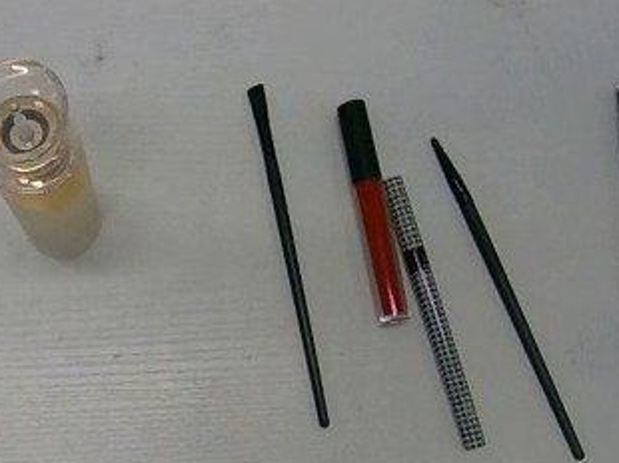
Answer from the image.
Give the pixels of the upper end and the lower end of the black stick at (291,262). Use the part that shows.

(254,85) and (325,428)

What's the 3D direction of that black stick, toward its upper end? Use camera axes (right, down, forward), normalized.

[-0.22, -0.94, 0.26]

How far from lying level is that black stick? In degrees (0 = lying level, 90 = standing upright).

0°

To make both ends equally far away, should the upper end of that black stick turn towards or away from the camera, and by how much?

Turn it towards the camera by 14°

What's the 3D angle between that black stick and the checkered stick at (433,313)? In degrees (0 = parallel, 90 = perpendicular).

5°

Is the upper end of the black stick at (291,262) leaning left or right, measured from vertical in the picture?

Left

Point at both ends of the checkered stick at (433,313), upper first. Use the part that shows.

(390,177) and (474,448)

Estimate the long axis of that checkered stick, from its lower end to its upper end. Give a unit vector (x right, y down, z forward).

[-0.30, -0.93, 0.23]

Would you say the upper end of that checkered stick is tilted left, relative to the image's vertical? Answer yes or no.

Yes

